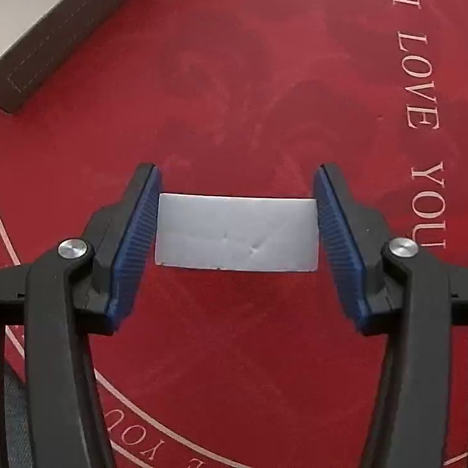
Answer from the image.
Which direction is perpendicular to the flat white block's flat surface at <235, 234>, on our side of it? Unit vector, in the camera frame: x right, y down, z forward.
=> x=0.00, y=0.03, z=-1.00
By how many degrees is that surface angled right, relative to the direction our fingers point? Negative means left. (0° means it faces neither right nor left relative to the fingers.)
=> 0
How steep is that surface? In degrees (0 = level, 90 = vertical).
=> 7°.
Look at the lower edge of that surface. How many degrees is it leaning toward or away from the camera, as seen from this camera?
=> Away from the camera by 2°.
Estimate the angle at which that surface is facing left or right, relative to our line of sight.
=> 0°.
